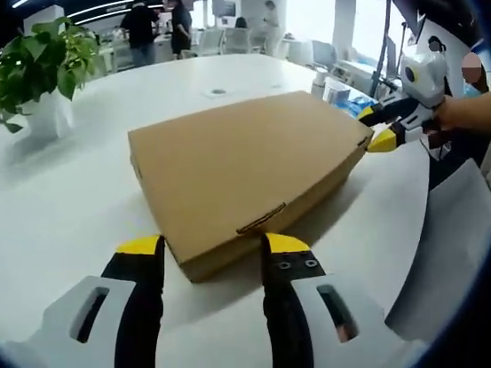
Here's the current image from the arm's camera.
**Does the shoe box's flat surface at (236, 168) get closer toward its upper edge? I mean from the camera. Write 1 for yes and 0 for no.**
0

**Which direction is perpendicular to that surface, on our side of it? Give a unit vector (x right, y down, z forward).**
x=0.12, y=-0.65, z=-0.75

